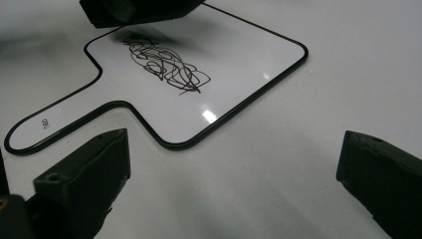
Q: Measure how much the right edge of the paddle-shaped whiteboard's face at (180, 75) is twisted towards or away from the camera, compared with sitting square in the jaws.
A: 7° towards the camera
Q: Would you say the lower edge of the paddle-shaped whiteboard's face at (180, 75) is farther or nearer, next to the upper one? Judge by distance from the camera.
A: Nearer
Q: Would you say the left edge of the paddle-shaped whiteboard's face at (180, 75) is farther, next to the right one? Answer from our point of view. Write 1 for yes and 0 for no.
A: 1
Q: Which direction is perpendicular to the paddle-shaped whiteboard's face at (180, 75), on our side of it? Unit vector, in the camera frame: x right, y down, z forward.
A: x=-0.11, y=-0.62, z=-0.78
